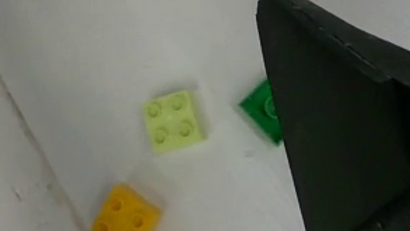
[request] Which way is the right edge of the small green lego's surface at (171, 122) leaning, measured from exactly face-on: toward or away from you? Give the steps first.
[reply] Normal (right, down, forward): (-0.19, -0.10, -0.98)
Result: Toward.
